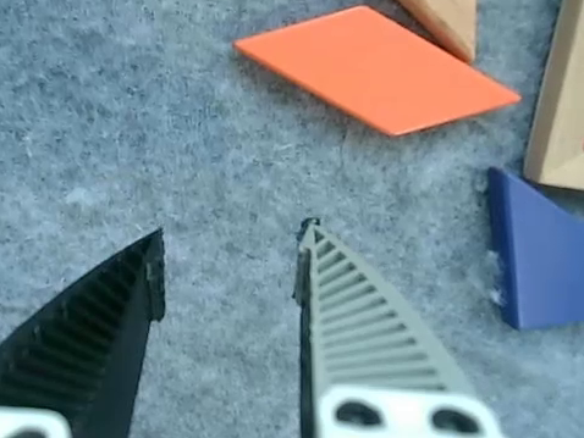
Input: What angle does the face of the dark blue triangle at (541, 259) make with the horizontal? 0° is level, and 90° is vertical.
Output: 1°.
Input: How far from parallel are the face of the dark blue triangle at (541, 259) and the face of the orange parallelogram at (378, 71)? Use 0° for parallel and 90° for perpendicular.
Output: 1°.
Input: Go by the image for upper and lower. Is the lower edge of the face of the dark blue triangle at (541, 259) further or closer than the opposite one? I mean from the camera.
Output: Further.
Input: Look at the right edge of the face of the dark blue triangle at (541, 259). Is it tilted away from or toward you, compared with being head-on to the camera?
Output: Away.
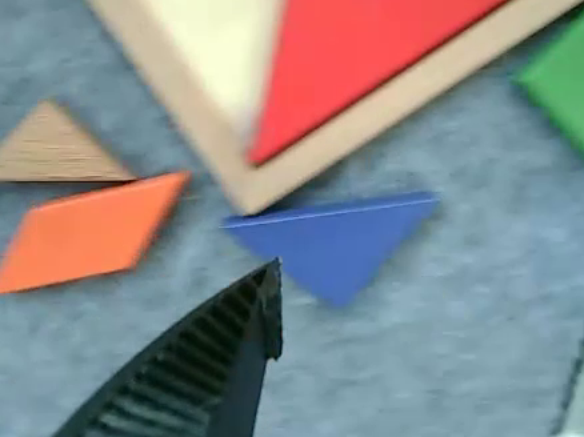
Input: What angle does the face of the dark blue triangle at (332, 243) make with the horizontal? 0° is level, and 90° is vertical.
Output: 1°.
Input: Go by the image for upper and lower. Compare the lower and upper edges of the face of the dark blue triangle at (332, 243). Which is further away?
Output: Lower.
